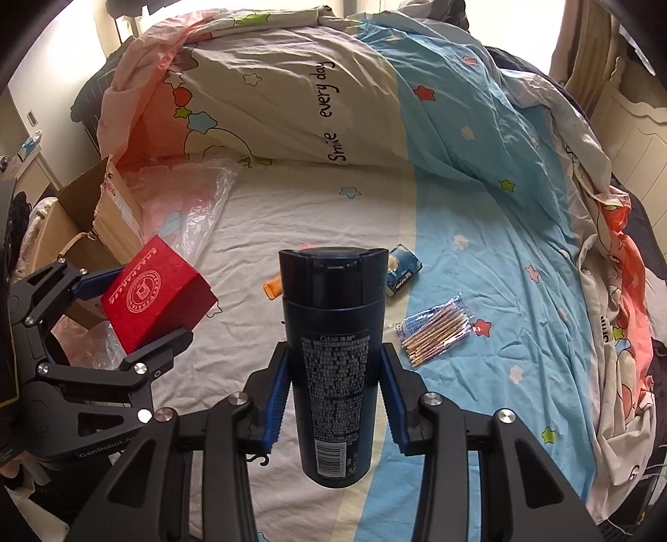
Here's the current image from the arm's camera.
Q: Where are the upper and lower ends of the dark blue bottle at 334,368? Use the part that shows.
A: 333,247 and 336,487
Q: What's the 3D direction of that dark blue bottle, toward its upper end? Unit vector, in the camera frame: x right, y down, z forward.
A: [-0.01, -0.99, -0.12]
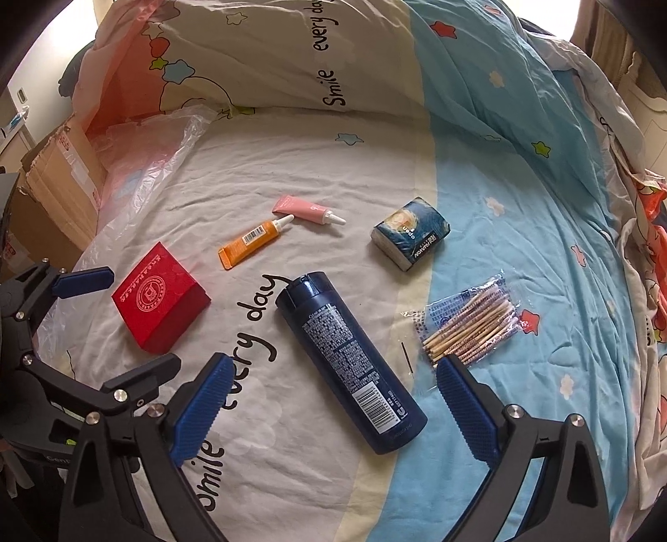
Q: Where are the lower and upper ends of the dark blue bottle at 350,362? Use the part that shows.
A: 407,442 and 295,279
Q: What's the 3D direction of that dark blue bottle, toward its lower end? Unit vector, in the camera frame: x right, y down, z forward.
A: [0.55, 0.74, -0.39]
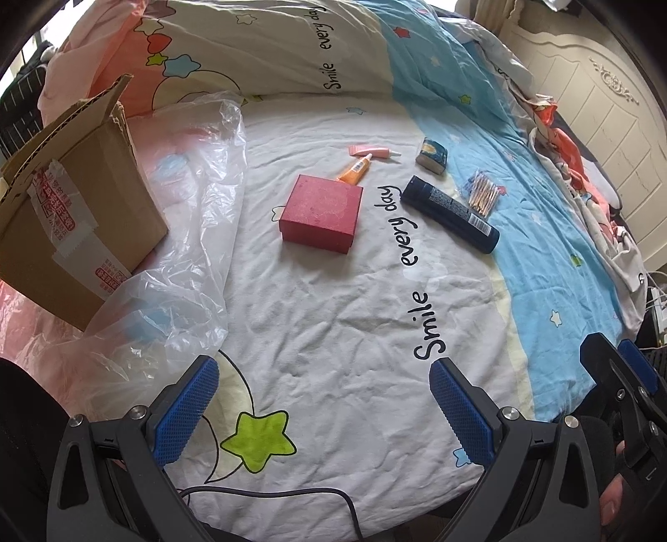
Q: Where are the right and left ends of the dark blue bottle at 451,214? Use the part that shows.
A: 495,247 and 406,185
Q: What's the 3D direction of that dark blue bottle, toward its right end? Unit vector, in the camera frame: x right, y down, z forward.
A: [0.84, 0.53, -0.13]
